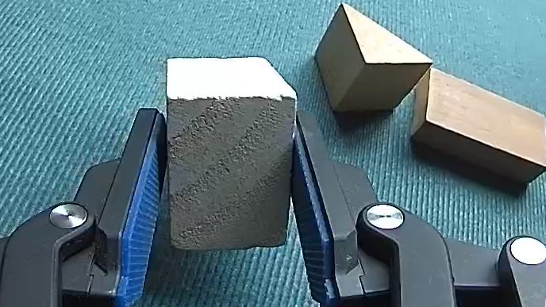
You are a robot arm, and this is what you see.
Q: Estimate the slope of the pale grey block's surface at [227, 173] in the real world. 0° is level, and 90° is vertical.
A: 49 degrees
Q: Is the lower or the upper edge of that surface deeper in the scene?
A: lower
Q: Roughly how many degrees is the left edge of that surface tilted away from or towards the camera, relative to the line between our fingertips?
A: towards by 3 degrees
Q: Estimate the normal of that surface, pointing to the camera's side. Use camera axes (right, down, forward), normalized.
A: [0.16, 0.38, -0.91]
